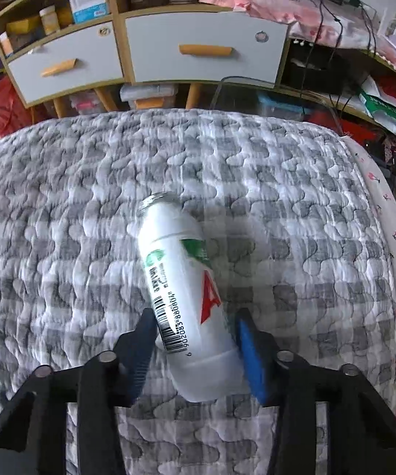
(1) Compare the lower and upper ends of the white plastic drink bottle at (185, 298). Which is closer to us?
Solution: lower
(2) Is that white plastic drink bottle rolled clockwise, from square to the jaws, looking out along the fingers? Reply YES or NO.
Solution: NO
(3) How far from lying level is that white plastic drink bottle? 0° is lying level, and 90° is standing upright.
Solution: 1 degree
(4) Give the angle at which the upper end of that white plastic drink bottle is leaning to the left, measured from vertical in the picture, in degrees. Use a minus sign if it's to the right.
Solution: 15
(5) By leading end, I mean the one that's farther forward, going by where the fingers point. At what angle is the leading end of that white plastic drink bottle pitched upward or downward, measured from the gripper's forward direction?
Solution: up by 54 degrees
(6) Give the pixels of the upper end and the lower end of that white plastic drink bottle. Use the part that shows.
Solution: (158, 193) and (215, 402)
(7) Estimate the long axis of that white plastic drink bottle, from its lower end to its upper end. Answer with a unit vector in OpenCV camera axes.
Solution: (-0.27, -0.87, 0.42)
